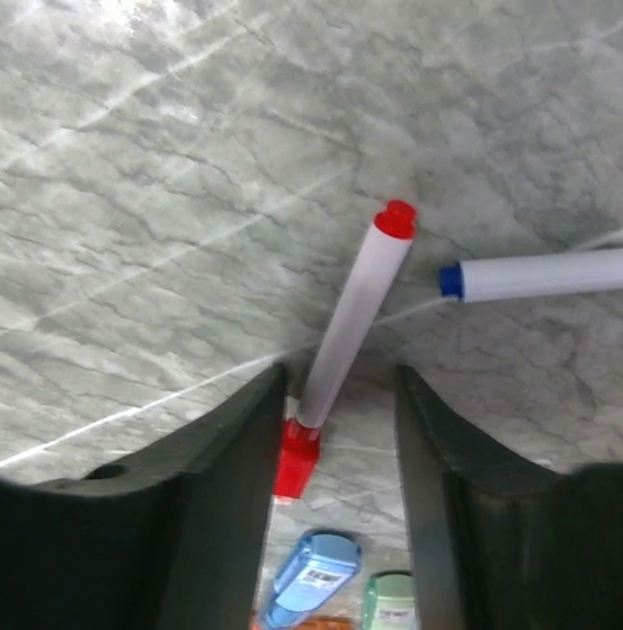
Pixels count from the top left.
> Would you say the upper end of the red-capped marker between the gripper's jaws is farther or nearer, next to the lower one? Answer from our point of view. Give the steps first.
Ends: upper (403,201); lower (276,496)
Axis, lower to upper (right, down, forward): [0.28, -0.76, -0.59]
Result: nearer
